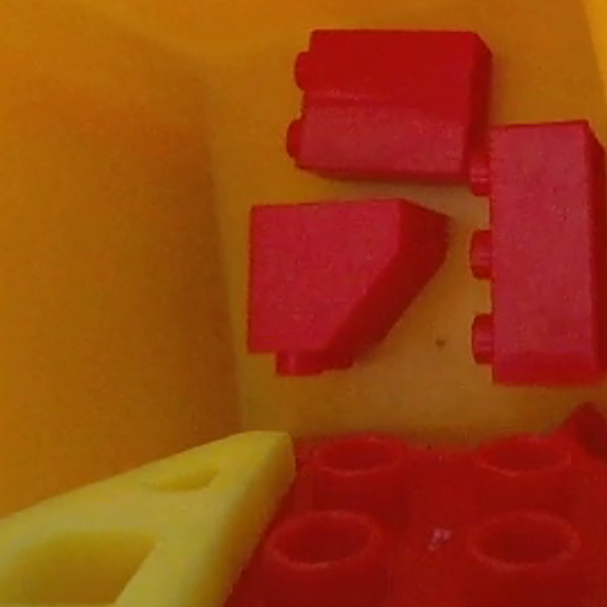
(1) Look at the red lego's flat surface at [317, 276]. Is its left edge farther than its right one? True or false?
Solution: True.
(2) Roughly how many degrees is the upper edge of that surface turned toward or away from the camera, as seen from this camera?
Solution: 0°.
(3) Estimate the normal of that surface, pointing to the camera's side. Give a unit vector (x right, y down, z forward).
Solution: (-0.36, 0.03, -0.93)
